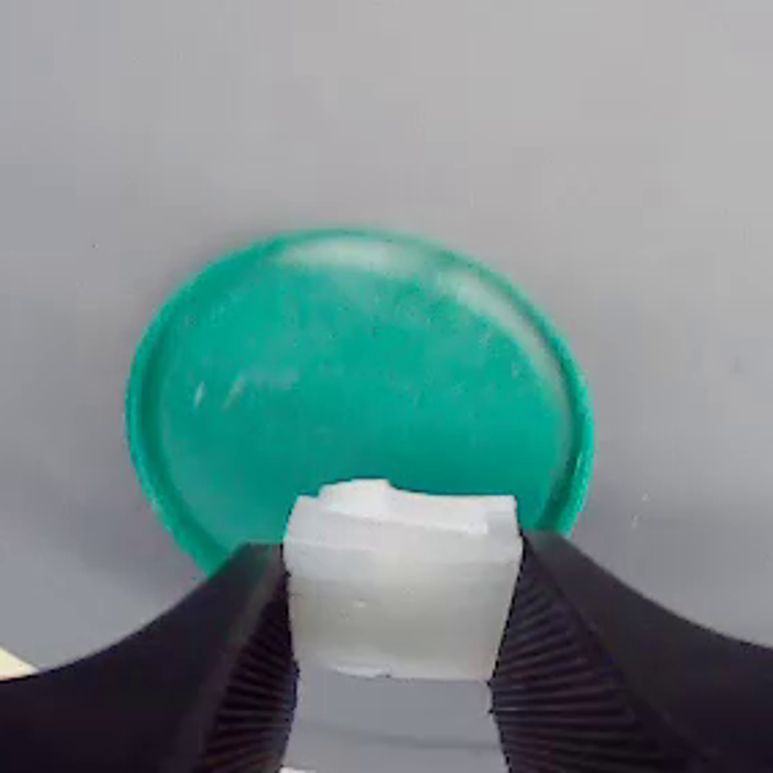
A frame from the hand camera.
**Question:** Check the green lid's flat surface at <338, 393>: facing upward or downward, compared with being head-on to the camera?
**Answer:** down

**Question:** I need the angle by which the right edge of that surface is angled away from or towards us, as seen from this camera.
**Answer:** 9 deg towards

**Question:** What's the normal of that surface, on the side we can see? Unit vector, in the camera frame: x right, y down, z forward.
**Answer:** x=-0.09, y=0.32, z=-0.94

